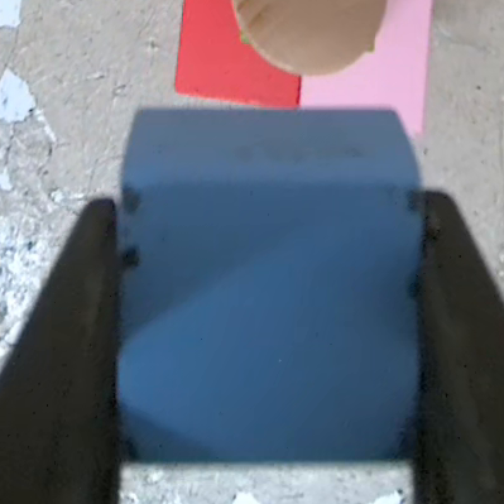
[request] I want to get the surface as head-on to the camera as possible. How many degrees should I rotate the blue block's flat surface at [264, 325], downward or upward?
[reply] turn it upward by 30°
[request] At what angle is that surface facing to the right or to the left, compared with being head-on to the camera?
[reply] to the right by 2°
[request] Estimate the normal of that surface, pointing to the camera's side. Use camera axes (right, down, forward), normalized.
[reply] (0.02, 0.45, -0.89)
